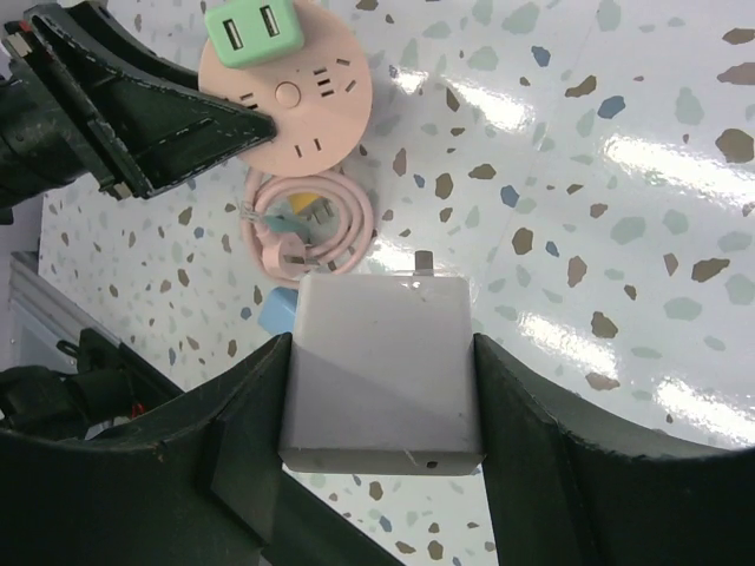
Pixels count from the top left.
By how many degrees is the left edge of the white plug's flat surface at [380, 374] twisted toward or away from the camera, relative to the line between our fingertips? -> Away from the camera by 1 degree
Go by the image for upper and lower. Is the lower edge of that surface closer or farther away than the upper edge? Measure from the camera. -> Closer
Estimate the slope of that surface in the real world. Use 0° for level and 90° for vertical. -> 46 degrees
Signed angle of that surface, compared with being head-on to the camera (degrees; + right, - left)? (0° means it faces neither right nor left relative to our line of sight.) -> -1
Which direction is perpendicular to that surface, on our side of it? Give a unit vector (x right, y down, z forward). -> [-0.03, -0.49, -0.87]
